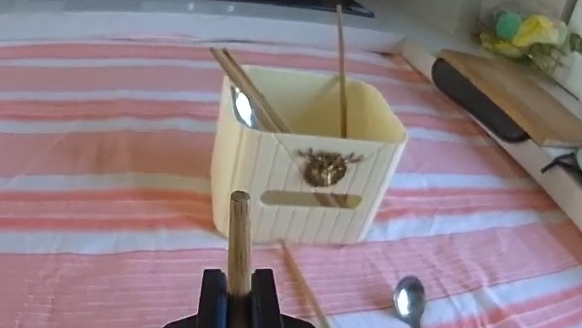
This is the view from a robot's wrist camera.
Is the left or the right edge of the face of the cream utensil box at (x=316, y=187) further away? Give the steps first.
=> Normal (right, down, forward): (0.18, 0.61, -0.78)
Result: Right.
